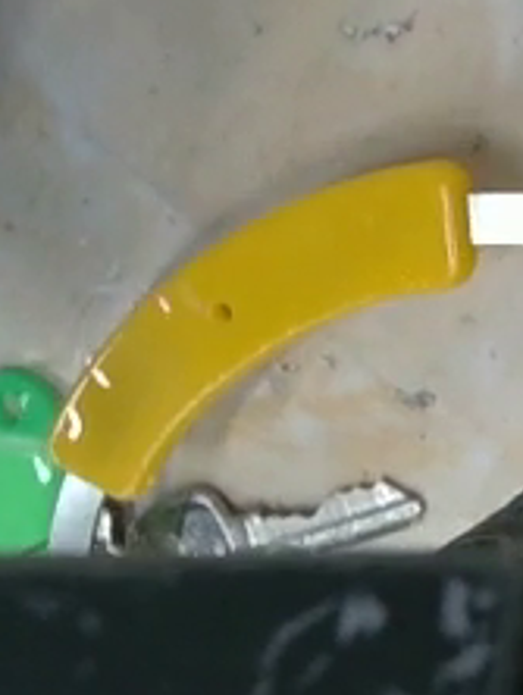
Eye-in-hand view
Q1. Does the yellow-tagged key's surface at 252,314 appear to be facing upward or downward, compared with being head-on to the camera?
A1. Downward

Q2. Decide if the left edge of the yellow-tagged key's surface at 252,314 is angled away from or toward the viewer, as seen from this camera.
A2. Away from the viewer

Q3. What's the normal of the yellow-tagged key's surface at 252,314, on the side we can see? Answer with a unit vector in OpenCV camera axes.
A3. [-0.60, 0.23, -0.77]

